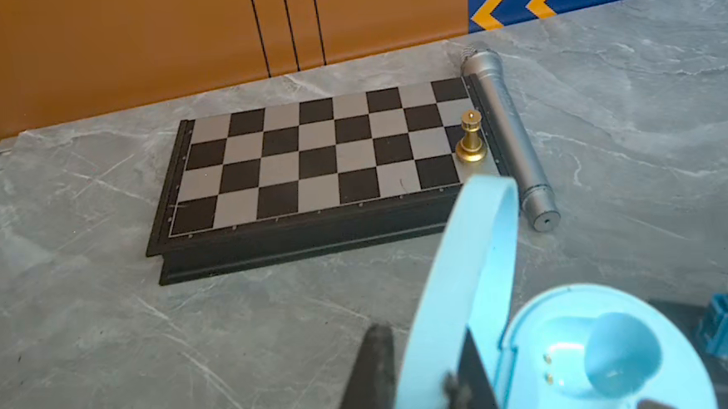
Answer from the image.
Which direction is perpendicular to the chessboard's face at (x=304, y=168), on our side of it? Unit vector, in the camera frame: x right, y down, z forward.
(-0.12, -0.66, -0.75)
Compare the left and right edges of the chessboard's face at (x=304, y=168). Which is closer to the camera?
The right edge
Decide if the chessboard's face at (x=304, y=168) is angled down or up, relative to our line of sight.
Up
